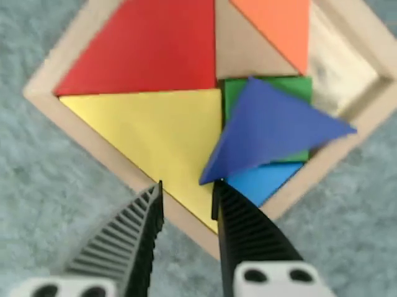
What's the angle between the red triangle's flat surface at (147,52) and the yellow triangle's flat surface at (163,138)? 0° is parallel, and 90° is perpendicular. 2°.
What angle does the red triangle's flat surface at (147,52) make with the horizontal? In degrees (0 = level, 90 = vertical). 5°.
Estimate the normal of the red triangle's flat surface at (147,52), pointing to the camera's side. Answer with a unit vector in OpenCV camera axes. x=-0.01, y=0.31, z=-0.95
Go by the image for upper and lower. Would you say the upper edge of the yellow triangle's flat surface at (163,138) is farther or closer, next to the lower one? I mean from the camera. Closer.
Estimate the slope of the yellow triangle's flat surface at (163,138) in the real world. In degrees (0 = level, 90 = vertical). 3°.
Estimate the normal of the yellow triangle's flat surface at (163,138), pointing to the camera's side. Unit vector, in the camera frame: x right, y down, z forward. x=0.00, y=0.35, z=-0.94
